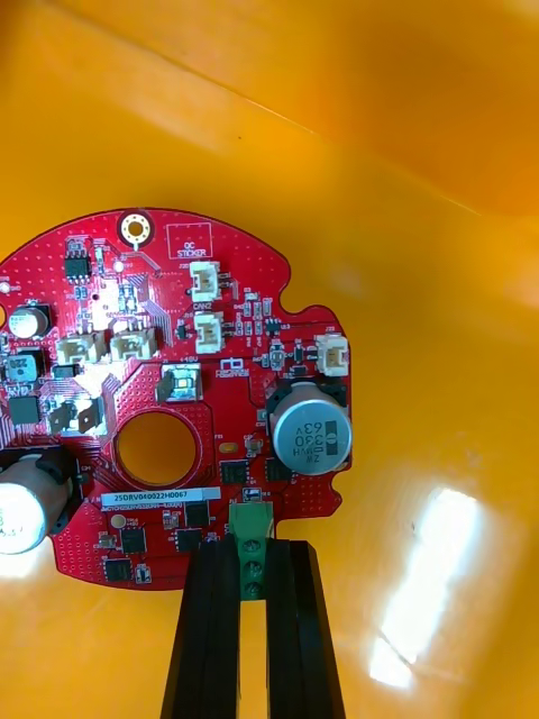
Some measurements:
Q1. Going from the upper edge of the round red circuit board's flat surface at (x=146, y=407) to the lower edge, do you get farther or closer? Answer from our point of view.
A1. Farther

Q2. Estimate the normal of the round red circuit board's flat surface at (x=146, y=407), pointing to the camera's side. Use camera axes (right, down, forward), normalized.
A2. [0.09, 0.19, -0.98]

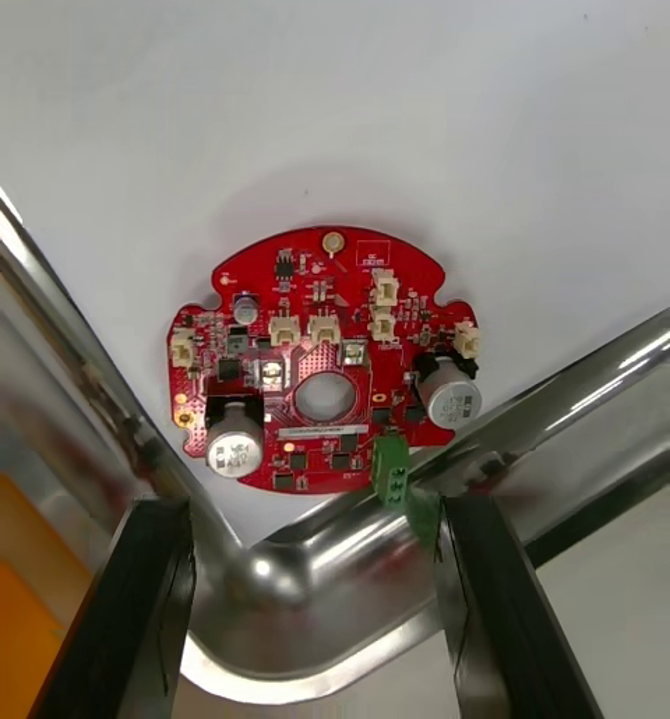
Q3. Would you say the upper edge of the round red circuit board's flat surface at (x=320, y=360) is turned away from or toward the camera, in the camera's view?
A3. Toward

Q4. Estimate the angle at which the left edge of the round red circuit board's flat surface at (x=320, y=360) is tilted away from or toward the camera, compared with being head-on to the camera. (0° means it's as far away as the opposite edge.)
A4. Toward by 8°

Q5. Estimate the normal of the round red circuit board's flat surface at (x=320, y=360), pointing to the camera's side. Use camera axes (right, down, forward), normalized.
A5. [0.15, 0.51, -0.85]

